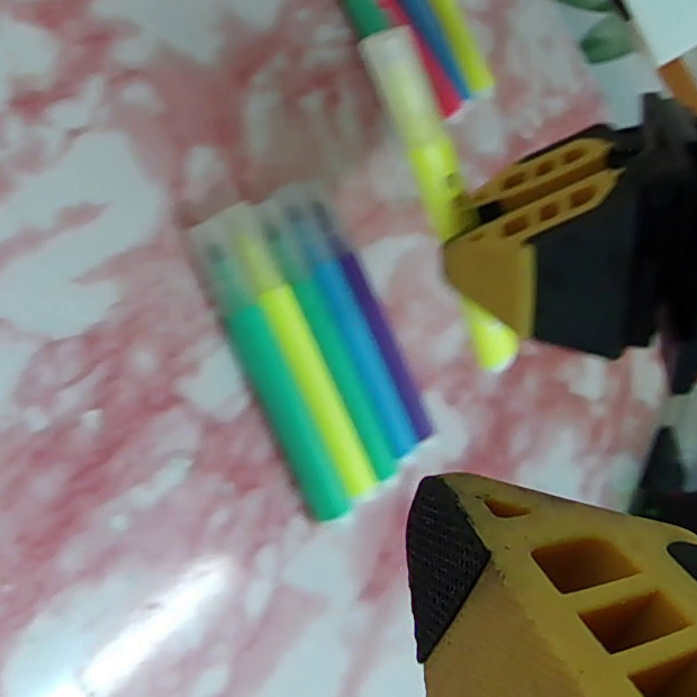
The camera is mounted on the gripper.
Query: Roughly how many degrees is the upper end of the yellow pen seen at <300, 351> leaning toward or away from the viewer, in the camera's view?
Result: Toward by 8°.
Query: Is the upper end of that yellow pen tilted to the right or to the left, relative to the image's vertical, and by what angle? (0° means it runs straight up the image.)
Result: Left by 25°.
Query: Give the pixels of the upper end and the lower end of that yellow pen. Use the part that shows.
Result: <233, 206> and <365, 493>
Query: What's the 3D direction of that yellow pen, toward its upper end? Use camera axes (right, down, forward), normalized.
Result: (-0.42, -0.89, -0.15)
